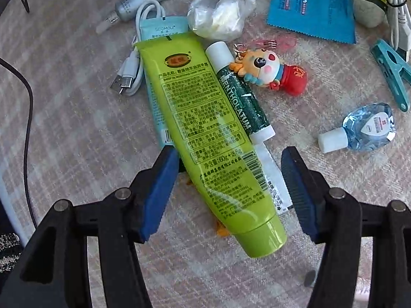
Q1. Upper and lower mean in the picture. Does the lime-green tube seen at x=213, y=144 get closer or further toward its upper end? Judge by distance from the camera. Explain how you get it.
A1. Ends: upper x=162, y=31; lower x=271, y=253
Axis, lower to upper (right, down, forward): [-0.42, -0.90, 0.12]
Result: further

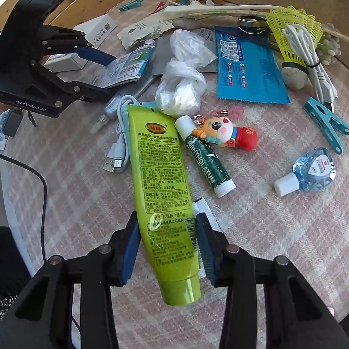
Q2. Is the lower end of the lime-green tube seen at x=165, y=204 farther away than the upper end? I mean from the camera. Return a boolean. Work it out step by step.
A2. Ends: lower x=183, y=305; upper x=148, y=102
Axis, upper to lower (right, down, forward): [0.18, 0.94, -0.30]
Result: false

